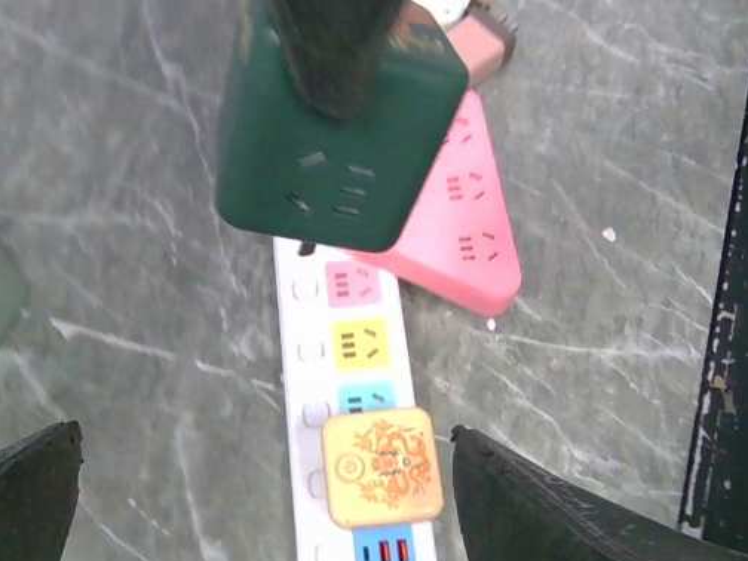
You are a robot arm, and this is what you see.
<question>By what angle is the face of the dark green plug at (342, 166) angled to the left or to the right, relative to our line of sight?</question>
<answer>8 degrees right</answer>
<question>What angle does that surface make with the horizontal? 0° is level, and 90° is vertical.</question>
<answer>68 degrees</answer>
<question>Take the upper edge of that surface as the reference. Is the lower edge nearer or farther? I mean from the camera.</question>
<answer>farther</answer>
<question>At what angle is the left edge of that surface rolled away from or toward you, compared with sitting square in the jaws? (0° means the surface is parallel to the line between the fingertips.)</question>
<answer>4 degrees toward</answer>
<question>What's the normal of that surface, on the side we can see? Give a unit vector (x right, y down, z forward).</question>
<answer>x=0.16, y=0.67, z=-0.73</answer>
